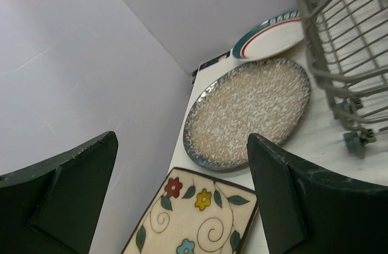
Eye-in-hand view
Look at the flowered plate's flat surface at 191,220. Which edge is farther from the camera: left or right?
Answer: the left edge
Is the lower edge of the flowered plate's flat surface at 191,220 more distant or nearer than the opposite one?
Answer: nearer
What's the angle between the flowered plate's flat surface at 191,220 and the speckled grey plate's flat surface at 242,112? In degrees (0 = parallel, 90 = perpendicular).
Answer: 1 deg
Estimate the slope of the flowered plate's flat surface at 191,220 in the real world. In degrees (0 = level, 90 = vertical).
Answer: 3 deg
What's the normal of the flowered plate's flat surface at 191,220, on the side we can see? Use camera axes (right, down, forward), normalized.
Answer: x=-0.60, y=-0.57, z=-0.57
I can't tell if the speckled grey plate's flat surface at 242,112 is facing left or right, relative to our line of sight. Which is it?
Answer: left
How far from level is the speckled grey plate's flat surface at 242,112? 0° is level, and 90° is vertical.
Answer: 2 deg
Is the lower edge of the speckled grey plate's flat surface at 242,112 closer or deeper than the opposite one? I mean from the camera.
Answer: closer
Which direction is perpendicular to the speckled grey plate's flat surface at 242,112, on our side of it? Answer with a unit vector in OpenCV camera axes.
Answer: x=-0.60, y=-0.58, z=-0.55
